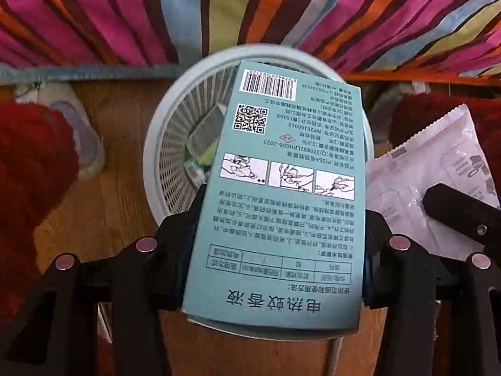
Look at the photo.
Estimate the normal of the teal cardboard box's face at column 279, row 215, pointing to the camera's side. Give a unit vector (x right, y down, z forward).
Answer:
[0.12, -0.32, -0.94]
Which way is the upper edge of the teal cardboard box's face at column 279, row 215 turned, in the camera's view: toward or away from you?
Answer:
Away from me
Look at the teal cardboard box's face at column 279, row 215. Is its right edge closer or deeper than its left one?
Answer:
Deeper
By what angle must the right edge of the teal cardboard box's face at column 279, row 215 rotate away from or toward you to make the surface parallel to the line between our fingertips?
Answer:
Turn it toward me by 10°
